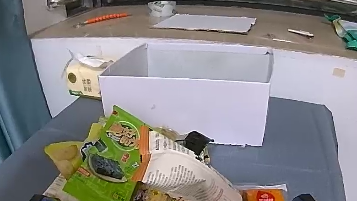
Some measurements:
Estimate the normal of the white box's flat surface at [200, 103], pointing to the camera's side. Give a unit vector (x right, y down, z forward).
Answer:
(-0.17, 0.45, -0.88)
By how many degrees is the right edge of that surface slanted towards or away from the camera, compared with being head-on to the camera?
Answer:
6° towards the camera.
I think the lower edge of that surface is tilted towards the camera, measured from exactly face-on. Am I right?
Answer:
No.
